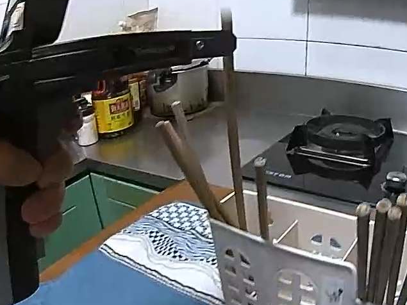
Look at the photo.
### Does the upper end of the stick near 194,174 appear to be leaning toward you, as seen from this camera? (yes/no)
yes

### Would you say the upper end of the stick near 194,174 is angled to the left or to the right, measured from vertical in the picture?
left

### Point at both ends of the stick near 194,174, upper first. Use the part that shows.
162,120 and 226,229

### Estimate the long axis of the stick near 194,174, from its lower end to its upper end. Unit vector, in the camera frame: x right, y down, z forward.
[-0.45, -0.80, -0.38]

